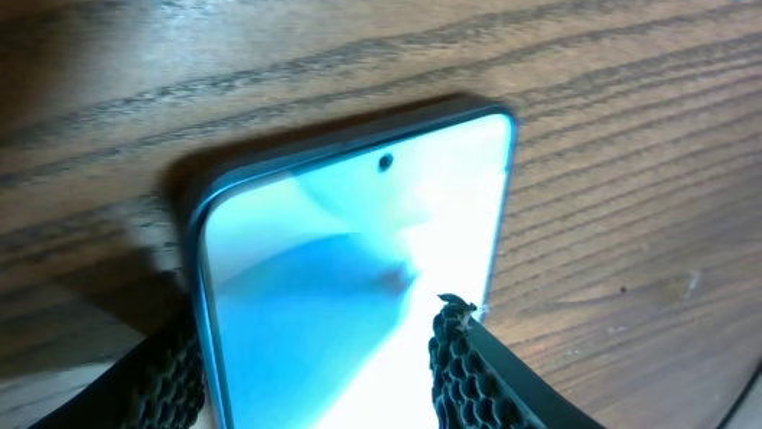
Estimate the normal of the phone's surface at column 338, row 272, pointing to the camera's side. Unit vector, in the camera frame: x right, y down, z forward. [0.56, 0.45, -0.70]
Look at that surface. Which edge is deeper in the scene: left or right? Right.
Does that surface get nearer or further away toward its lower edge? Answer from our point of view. Further away.
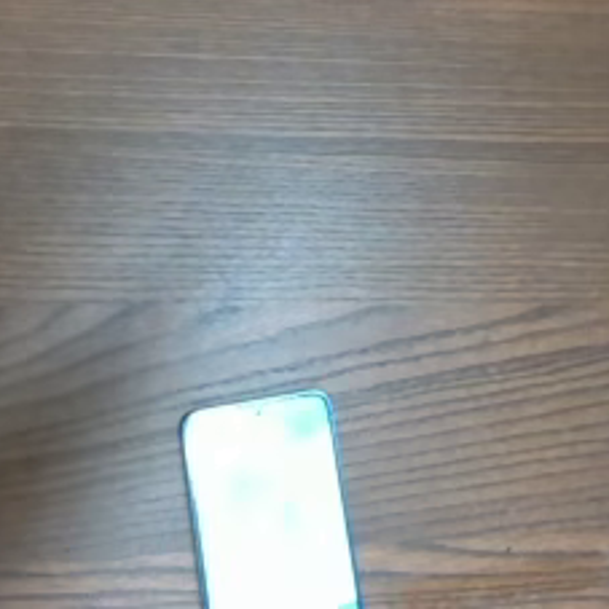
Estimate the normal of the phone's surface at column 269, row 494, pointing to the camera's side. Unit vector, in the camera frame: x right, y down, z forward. [0.22, -0.03, -0.98]
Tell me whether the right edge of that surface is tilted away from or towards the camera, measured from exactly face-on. Away.
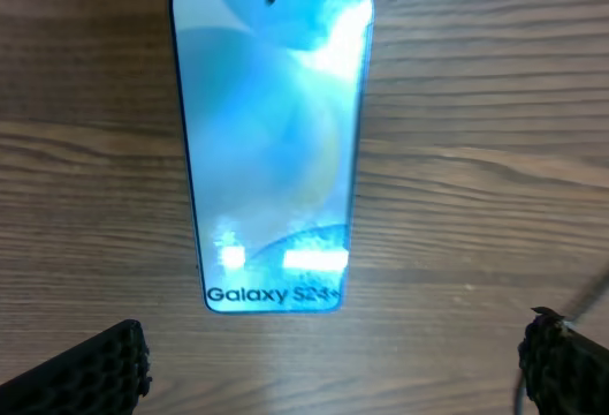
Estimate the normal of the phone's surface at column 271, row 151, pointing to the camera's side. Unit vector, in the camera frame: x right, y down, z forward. [0.03, 0.45, -0.89]
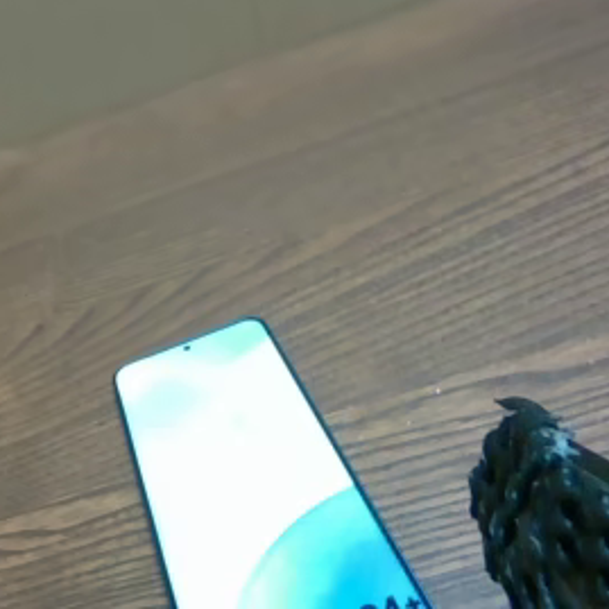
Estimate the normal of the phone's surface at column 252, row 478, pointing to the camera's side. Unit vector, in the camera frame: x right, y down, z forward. [-0.18, -0.74, -0.65]
